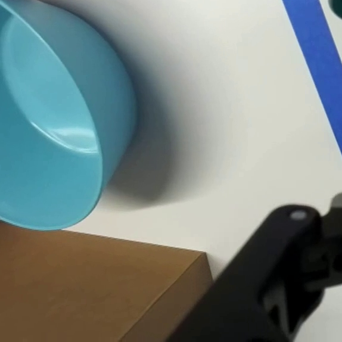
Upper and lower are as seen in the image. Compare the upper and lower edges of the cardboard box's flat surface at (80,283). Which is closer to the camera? The lower edge.
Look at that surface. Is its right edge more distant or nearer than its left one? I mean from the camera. Nearer.
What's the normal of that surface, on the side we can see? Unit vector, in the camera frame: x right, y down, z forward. x=-0.20, y=-0.88, z=-0.42
